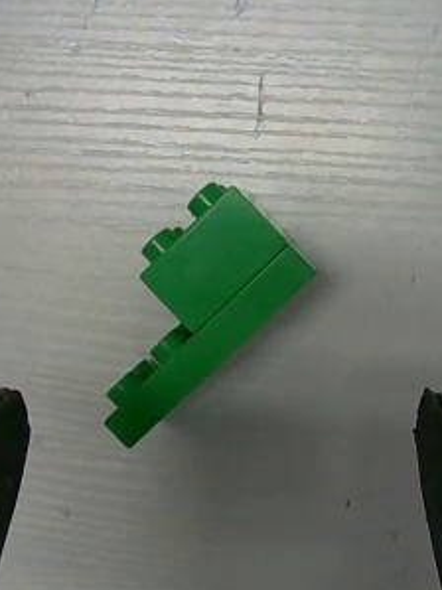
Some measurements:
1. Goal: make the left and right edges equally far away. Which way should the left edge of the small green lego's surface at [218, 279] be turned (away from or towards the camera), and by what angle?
Turn it towards the camera by 8 degrees.
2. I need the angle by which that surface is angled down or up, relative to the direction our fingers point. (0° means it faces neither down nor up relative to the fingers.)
Up by 43 degrees.
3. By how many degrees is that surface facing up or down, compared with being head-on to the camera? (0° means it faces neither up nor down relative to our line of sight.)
Down by 4 degrees.
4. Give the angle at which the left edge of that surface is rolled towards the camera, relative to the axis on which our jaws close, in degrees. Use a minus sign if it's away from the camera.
-5
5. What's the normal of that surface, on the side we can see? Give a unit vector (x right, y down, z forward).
[-0.13, 0.10, -0.99]
